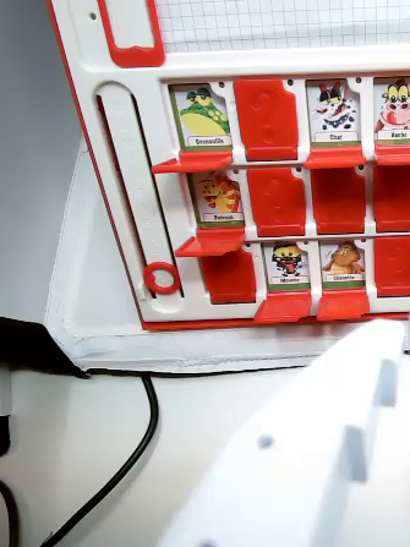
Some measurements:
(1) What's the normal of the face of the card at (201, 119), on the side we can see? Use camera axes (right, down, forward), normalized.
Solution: x=-0.32, y=0.42, z=-0.85
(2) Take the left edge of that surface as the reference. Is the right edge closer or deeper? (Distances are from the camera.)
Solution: Closer
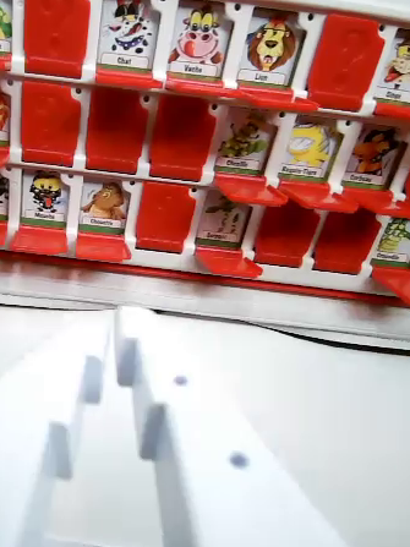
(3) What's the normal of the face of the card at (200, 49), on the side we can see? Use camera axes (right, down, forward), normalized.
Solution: x=0.22, y=0.50, z=-0.83
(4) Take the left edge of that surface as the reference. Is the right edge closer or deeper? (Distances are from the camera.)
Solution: Deeper
